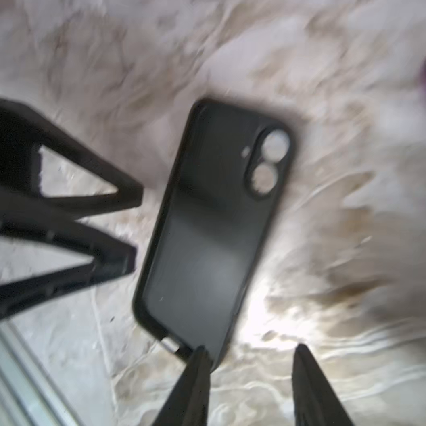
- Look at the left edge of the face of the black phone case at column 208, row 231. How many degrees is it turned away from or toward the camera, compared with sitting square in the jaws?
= Away by 25°.
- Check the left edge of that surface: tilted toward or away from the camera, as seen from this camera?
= Away.
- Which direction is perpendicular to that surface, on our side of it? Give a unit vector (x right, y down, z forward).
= x=-0.55, y=0.01, z=-0.84
